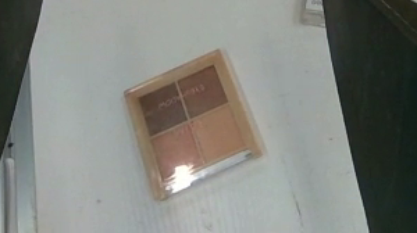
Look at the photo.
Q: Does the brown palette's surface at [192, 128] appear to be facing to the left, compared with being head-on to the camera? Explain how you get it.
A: Normal (right, down, forward): [-0.22, -0.17, -0.96]
Result: yes
